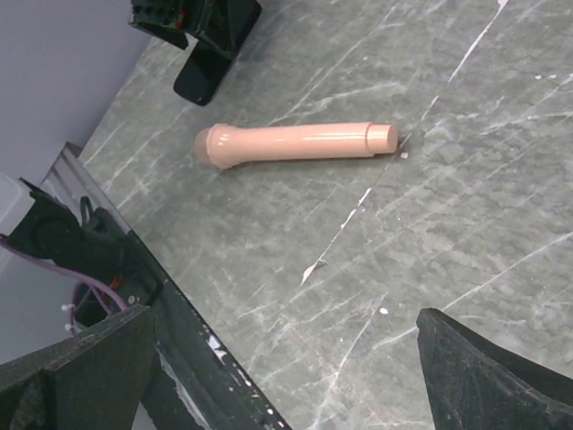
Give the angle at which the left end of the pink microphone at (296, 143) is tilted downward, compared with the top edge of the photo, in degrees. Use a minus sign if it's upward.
3
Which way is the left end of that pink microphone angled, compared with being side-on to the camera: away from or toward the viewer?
away
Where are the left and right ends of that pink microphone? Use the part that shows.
(194, 148) and (397, 138)
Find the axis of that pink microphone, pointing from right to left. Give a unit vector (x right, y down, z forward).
[-0.83, -0.04, 0.55]
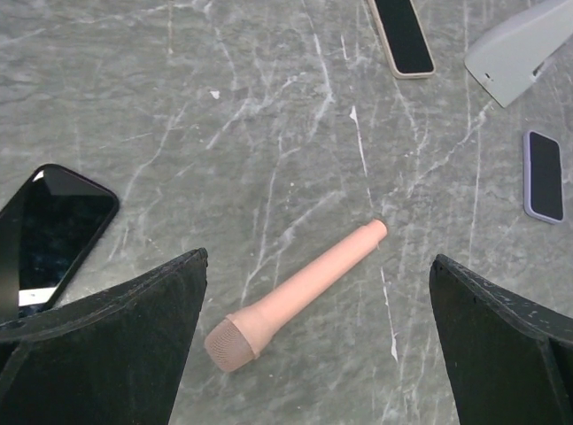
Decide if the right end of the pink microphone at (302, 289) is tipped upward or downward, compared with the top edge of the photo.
up
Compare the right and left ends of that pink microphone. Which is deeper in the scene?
right
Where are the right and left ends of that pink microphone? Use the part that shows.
(383, 223) and (213, 360)
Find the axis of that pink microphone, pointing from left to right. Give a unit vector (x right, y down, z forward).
[0.75, -0.48, 0.46]
